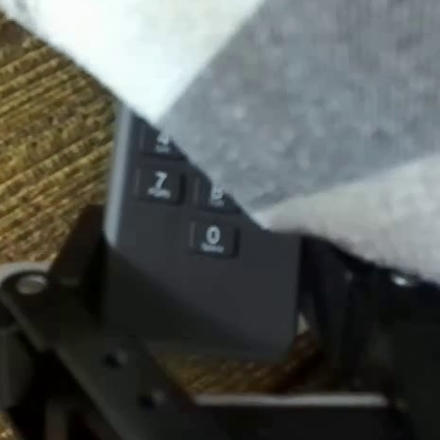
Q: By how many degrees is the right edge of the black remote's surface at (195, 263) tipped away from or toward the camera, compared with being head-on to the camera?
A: 10 deg away.
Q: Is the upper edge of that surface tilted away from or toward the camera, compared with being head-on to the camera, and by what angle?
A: 5 deg toward.
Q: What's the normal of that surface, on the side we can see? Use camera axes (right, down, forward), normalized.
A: x=0.20, y=0.02, z=-0.98
